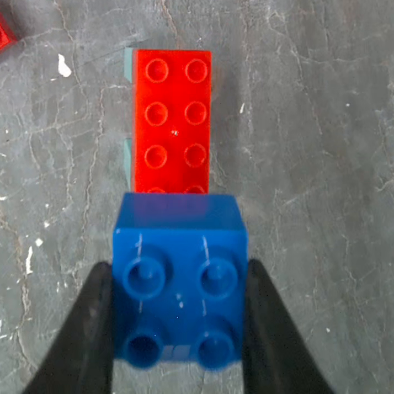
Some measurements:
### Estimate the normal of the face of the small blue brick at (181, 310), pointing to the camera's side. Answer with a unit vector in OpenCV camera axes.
[0.09, 0.24, -0.97]

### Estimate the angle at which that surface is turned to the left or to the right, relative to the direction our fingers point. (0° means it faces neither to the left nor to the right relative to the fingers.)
Right by 3 deg

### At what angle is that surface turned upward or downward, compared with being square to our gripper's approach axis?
Up by 31 deg

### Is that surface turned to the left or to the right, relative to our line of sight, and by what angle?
Right by 3 deg

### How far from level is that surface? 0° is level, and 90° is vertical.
13 deg

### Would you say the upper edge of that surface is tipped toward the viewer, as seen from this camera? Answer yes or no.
Yes

